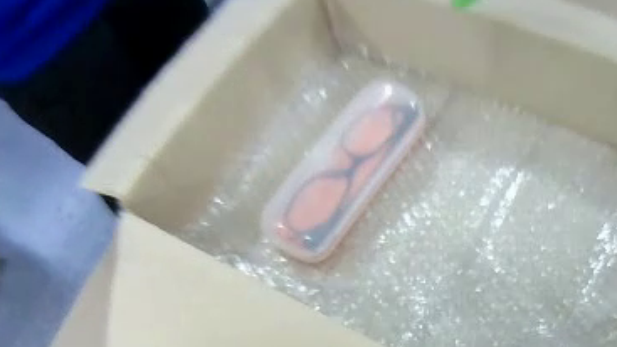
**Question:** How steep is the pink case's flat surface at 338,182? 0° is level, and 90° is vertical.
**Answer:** 0°

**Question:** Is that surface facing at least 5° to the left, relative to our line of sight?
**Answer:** Yep

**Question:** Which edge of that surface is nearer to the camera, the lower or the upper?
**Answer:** Lower

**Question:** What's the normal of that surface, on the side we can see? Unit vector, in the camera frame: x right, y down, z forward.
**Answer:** [-0.27, -0.54, -0.80]

